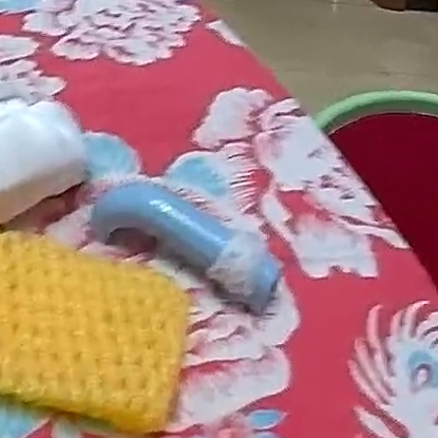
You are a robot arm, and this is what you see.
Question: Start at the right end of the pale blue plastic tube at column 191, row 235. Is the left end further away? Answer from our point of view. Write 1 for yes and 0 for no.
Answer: 1

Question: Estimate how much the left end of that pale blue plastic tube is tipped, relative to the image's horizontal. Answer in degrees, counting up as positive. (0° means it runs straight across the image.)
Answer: 30

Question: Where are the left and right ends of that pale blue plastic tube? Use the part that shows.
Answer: column 102, row 186 and column 277, row 288

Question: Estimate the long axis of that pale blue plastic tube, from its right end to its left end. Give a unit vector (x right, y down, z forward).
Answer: x=-0.85, y=-0.46, z=0.26

